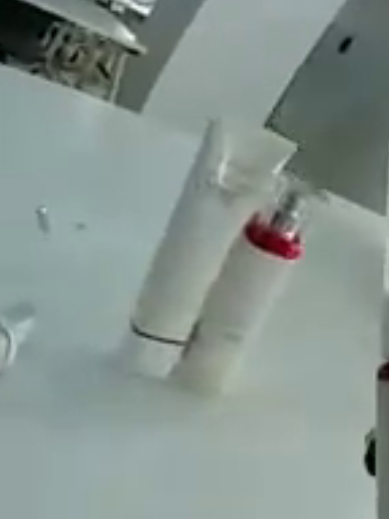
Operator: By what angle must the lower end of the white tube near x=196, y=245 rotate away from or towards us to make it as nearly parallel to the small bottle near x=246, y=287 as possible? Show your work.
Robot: Ends: lower x=140, y=370; upper x=261, y=124
Axis, upper to lower (right, down, forward): (-0.42, 0.84, 0.33)
Other ends: lower x=195, y=392; upper x=303, y=184
Other axis, upper to lower: (-0.43, 0.85, 0.30)
Result: turn it towards us by 2 deg
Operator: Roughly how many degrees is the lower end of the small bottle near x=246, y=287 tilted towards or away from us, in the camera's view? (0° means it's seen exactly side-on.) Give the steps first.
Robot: Ends: lower x=195, y=392; upper x=303, y=184
Axis, upper to lower (right, down, forward): (-0.43, 0.85, 0.30)
Result: away by 18 deg
